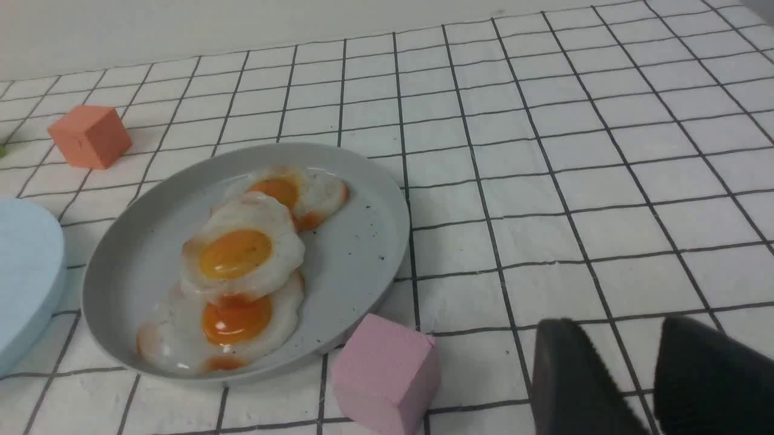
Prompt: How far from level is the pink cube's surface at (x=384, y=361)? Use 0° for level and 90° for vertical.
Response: 4°.

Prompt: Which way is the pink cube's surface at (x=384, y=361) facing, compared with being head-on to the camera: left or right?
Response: Left.

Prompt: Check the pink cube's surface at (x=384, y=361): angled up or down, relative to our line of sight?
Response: Up.

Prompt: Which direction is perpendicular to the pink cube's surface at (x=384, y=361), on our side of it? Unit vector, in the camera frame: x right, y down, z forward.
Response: x=-0.17, y=-0.70, z=-0.69

